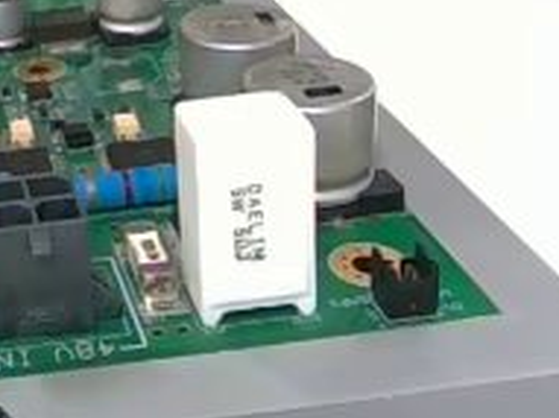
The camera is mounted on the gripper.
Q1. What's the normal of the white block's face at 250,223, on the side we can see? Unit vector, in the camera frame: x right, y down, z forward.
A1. (0.25, 0.43, -0.87)

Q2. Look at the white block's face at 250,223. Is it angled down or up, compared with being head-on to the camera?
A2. down

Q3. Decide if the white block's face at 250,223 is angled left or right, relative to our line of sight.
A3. right

